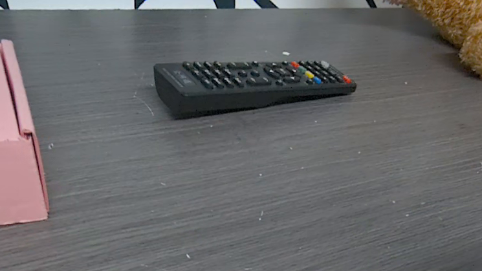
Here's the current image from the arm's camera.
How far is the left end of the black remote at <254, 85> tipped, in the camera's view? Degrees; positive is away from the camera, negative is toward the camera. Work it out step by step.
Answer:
Ends: left <156, 93>; right <356, 76>
Axis, right to left (right, down, forward): x=-0.80, y=0.10, z=-0.59
Result: -40
